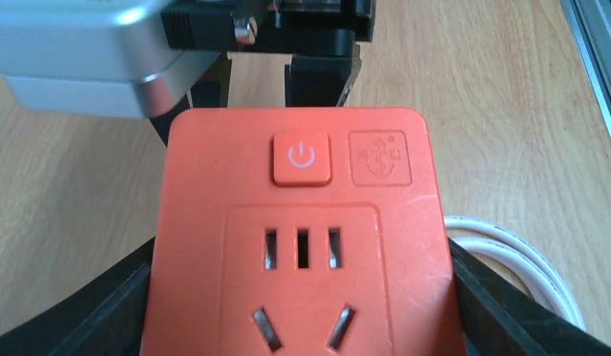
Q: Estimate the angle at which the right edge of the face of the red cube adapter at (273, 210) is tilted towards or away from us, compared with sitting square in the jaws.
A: Away from us by 2 degrees.
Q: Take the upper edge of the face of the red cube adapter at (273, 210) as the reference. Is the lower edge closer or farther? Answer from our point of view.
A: Closer.
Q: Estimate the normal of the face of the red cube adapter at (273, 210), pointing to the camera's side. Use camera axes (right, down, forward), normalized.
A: [0.04, -0.27, -0.96]
